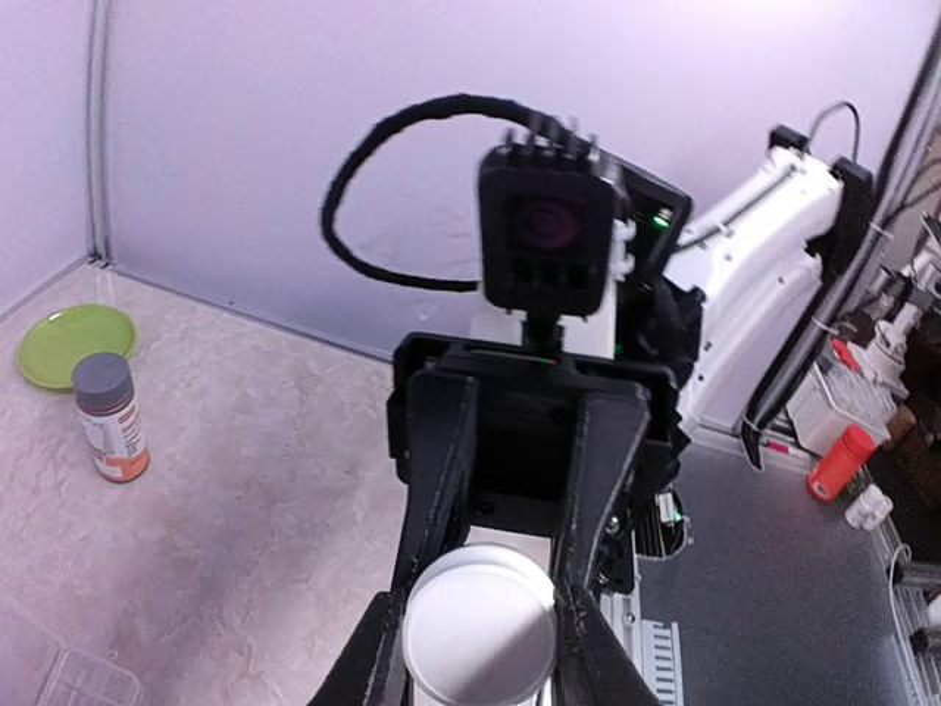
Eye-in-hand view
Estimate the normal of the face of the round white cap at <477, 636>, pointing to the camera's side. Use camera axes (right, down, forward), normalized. (0.06, -0.32, -0.95)
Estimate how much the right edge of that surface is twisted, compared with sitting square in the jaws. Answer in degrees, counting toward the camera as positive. -4
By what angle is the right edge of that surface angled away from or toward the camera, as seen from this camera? Away by 4 degrees.
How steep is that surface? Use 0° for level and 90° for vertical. 37 degrees.
